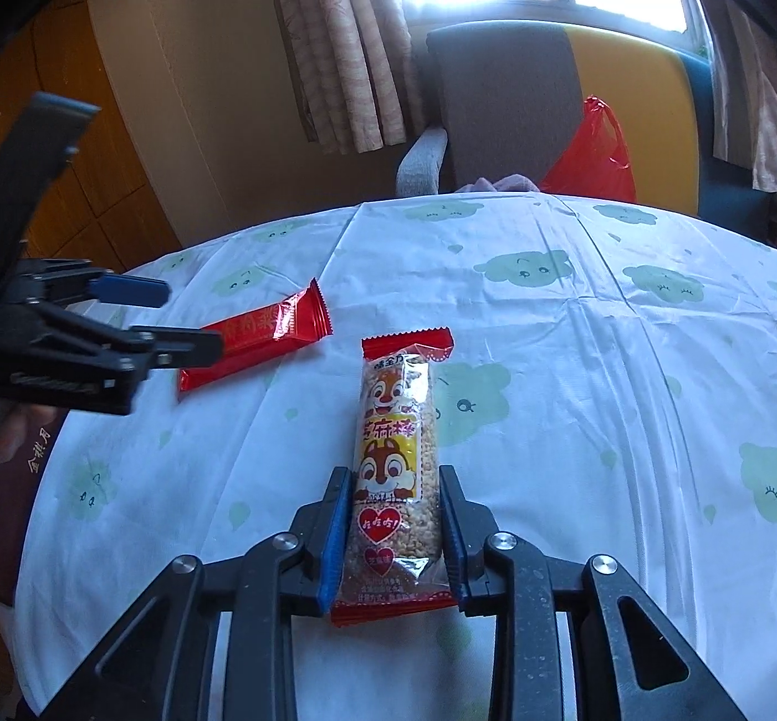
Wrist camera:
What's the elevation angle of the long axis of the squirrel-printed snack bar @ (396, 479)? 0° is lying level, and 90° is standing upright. 2 degrees.
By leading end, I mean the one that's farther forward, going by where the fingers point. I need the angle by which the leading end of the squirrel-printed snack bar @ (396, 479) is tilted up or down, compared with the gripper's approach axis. 38 degrees up.
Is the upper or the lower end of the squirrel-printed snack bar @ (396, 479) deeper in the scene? The upper end.
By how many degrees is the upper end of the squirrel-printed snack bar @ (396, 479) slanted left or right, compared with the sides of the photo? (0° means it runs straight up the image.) 1 degree right.
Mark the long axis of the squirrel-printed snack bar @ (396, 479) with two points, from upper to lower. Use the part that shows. (399, 326) and (392, 629)
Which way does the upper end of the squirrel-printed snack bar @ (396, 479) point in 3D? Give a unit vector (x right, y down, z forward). (0.03, -0.74, 0.67)
